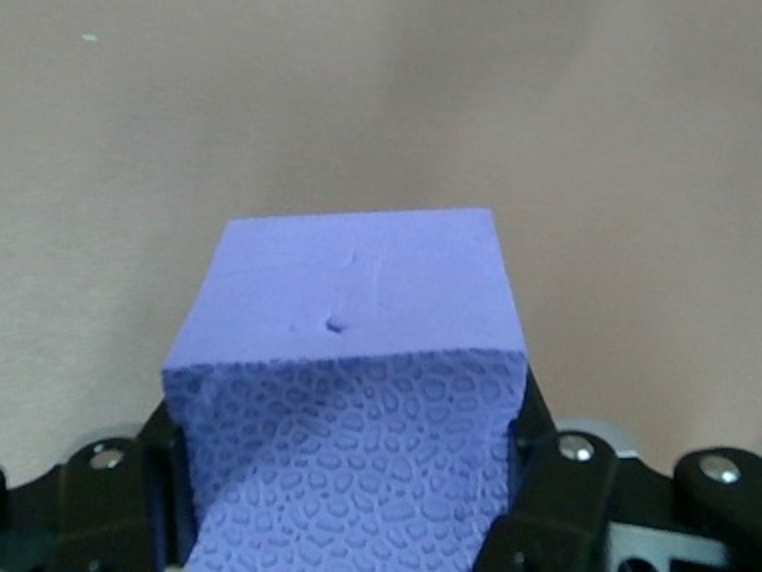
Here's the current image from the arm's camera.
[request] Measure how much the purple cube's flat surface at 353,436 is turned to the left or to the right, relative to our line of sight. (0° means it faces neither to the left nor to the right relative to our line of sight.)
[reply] to the left by 3 degrees
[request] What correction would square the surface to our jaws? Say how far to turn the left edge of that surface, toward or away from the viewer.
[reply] turn it away from the viewer by 1 degree
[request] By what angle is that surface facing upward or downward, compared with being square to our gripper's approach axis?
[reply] upward by 3 degrees
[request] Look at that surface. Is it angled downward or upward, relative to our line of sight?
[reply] downward
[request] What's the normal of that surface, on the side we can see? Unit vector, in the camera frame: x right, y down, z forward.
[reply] (-0.01, 0.30, -0.95)
